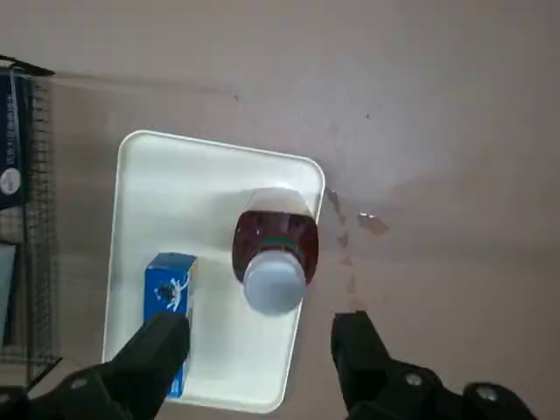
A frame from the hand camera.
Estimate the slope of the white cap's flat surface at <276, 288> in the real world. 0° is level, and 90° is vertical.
2 deg
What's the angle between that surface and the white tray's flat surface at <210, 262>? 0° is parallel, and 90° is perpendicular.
2 deg
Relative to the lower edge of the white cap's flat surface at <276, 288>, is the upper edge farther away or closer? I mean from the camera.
closer
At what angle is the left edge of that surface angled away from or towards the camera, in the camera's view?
1 deg away from the camera
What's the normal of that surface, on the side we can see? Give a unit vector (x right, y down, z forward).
(0.00, 0.14, -0.99)
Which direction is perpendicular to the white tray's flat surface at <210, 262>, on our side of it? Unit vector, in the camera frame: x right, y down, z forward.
(0.01, 0.17, -0.99)
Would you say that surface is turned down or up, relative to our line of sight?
down
